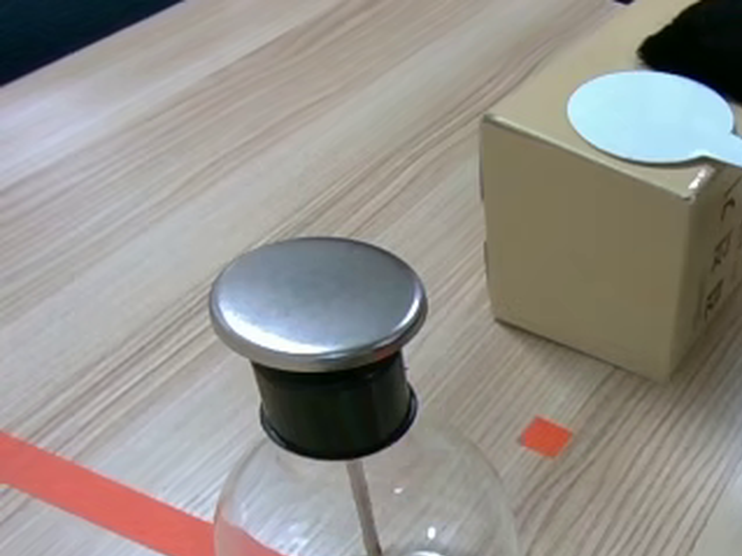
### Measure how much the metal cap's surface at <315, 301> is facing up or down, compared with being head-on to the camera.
Up by 52 degrees.

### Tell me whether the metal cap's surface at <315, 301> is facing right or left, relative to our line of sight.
Left.

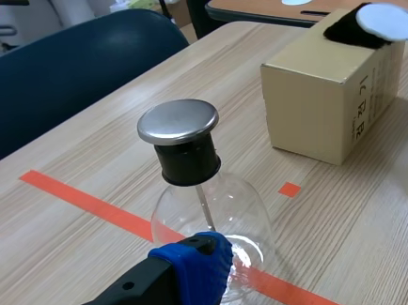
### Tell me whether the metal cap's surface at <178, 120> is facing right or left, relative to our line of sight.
Left.

